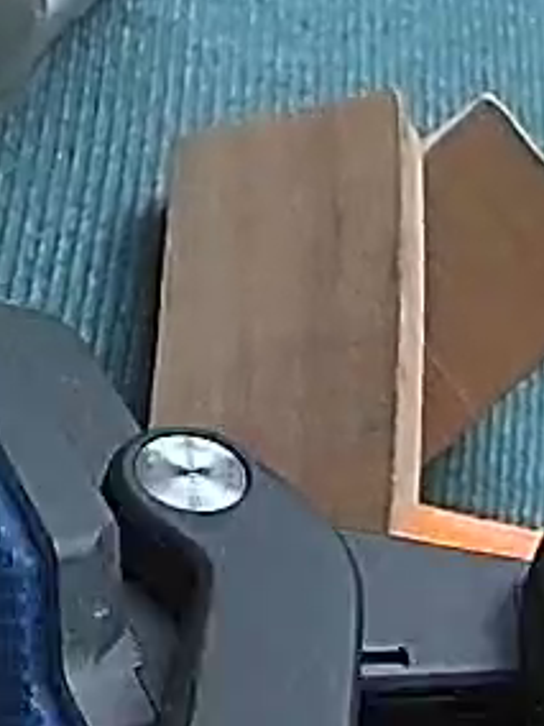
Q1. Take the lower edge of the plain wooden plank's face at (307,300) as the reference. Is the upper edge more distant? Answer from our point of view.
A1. Yes

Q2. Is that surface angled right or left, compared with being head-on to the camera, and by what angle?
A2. Left by 16 degrees

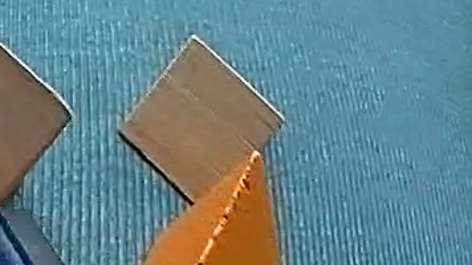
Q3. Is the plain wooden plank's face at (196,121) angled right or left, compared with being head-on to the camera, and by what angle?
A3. Right by 3 degrees

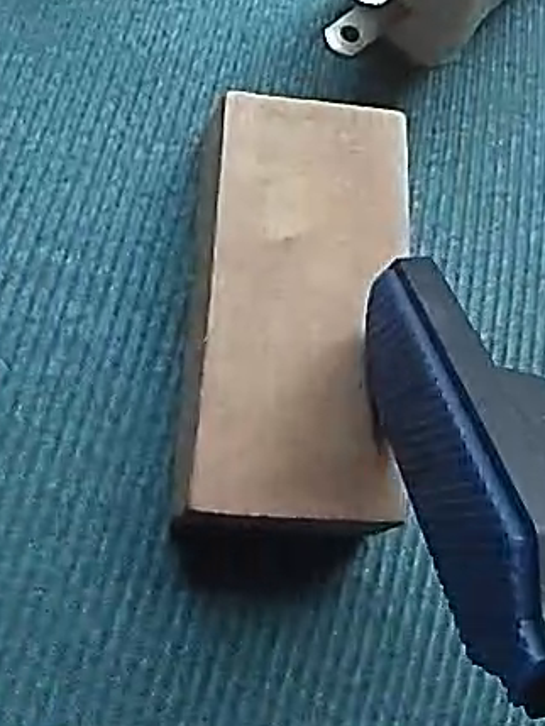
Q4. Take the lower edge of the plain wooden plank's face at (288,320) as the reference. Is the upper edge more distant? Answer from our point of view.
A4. Yes

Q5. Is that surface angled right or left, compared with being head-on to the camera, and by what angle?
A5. Right by 14 degrees

